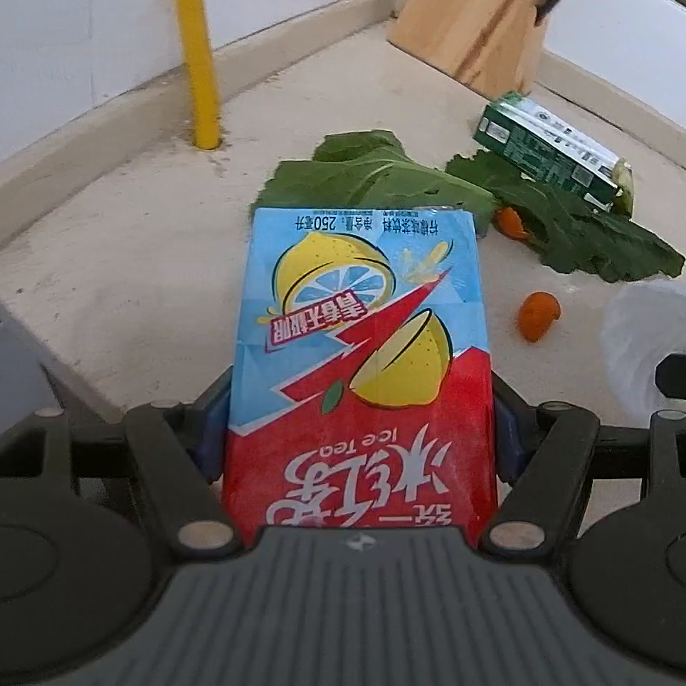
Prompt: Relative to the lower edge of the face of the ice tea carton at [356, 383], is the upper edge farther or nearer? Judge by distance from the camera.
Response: farther

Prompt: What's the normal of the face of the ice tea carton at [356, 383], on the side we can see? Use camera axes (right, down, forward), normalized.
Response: (-0.01, -0.36, -0.93)

